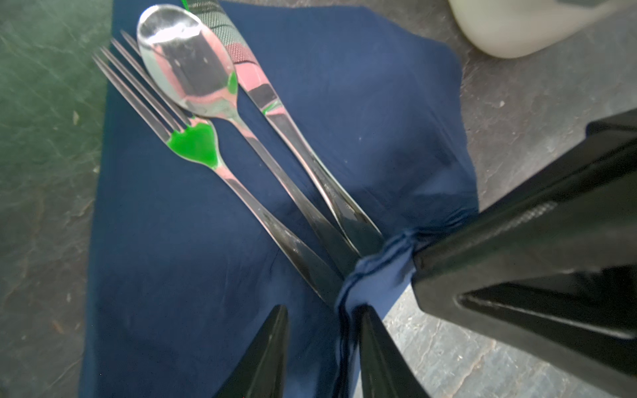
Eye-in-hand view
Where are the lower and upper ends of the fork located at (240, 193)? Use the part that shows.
(341, 295) and (98, 47)

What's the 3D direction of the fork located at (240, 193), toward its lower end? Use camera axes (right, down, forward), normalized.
[0.71, 0.70, 0.08]

